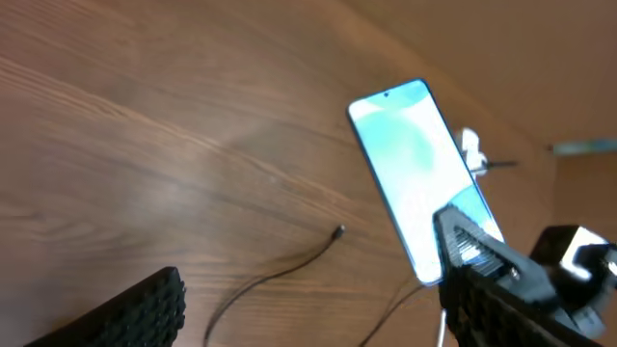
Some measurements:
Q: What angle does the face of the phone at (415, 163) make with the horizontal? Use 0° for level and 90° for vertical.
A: 29°
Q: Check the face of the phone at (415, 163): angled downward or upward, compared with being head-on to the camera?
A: up
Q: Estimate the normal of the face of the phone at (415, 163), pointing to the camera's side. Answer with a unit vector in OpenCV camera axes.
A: (-0.01, -0.15, -0.99)
